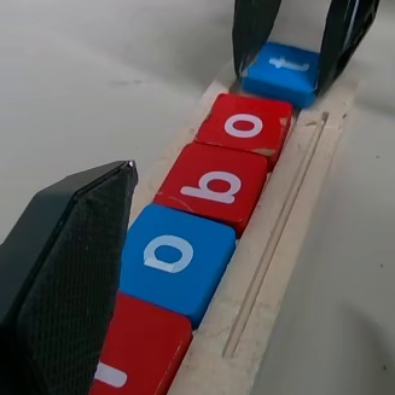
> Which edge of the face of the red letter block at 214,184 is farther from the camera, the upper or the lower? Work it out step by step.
Normal (right, down, forward): x=-0.08, y=-0.65, z=-0.76
Result: upper
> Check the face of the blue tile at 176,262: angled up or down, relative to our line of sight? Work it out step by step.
Normal (right, down, forward): x=-0.07, y=-0.65, z=-0.76
Result: up
